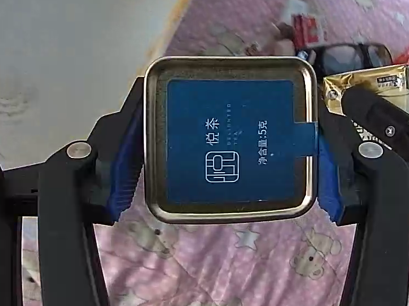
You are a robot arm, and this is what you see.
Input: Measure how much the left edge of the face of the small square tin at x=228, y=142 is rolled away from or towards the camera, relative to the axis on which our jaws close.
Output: 3 degrees towards
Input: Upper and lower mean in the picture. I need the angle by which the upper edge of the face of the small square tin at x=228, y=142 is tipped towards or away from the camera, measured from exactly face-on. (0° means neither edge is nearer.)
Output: 6 degrees towards
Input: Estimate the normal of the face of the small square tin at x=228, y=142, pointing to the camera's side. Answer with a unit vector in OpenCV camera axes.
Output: (0.01, 0.14, -0.99)
